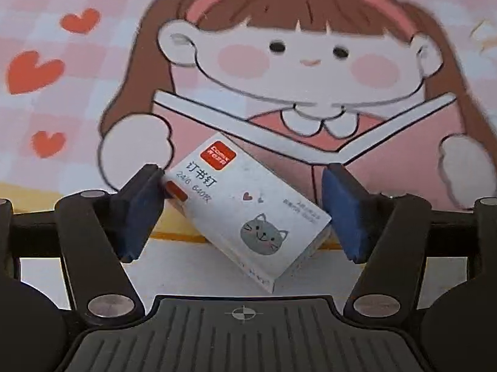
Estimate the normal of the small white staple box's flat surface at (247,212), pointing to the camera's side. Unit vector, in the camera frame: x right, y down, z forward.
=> x=-0.01, y=-0.51, z=-0.86
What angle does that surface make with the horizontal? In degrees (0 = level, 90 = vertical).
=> 5 deg
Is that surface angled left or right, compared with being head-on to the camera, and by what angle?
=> 1 deg left
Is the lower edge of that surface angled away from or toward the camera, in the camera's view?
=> Toward the camera
